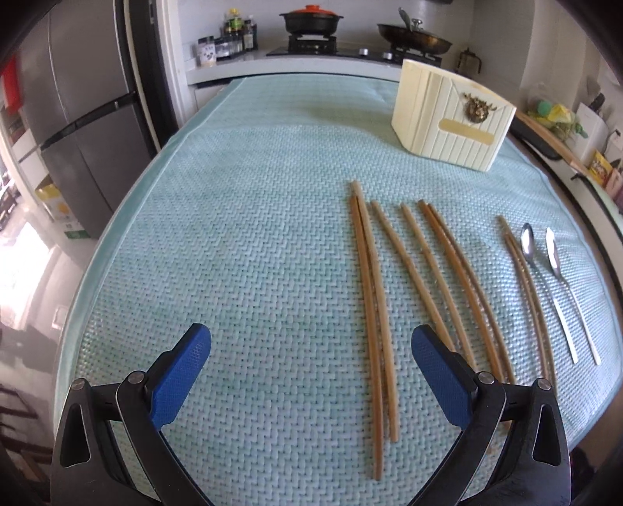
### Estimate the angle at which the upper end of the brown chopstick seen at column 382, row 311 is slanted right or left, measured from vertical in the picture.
left by 8 deg

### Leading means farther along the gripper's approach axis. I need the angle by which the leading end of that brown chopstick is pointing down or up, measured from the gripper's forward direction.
up by 39 deg

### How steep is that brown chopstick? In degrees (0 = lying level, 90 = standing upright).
0 deg

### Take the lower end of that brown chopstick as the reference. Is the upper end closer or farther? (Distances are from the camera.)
farther

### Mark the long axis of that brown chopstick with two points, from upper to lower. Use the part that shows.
column 356, row 180 and column 394, row 442

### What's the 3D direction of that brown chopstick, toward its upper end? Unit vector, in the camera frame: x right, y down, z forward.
[-0.01, -0.81, 0.59]

